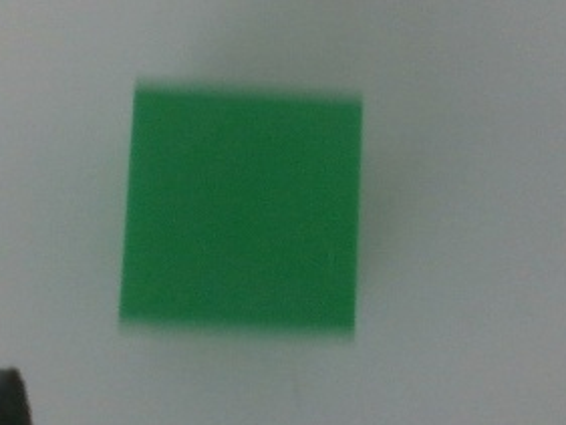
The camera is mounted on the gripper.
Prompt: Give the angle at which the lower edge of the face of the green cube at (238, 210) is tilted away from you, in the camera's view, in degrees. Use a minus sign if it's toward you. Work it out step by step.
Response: Normal (right, down, forward): x=0.09, y=-0.09, z=-0.99
Result: -6

